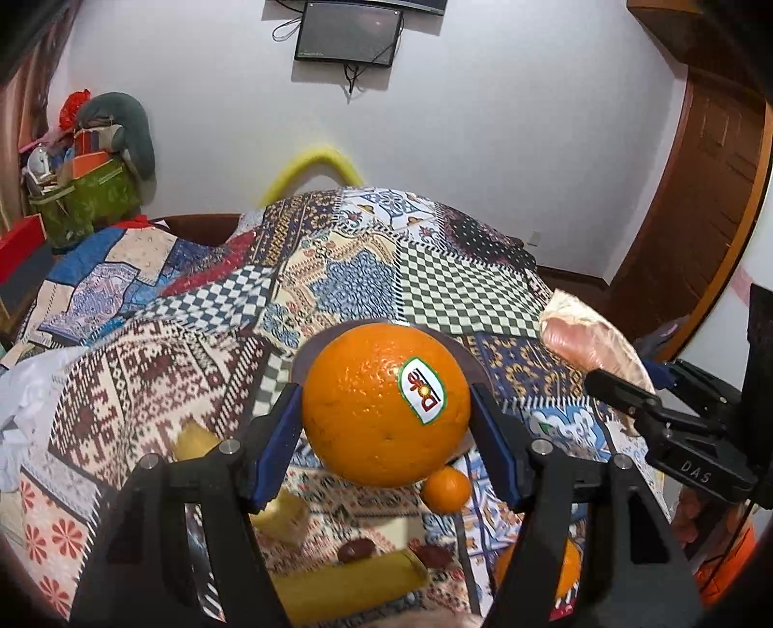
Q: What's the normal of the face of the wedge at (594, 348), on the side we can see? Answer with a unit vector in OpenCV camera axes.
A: (-0.08, -0.39, -0.92)
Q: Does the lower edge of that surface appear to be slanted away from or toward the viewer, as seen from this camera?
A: toward the viewer
